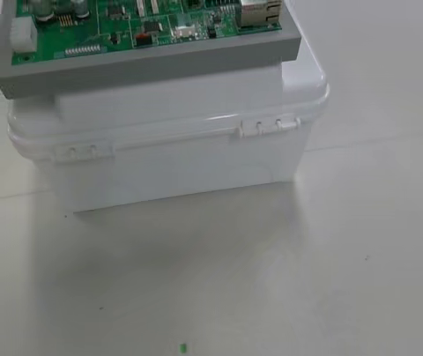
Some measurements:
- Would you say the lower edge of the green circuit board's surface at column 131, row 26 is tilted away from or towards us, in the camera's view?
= towards
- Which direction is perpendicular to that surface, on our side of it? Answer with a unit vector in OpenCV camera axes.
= [0.00, -0.65, -0.76]
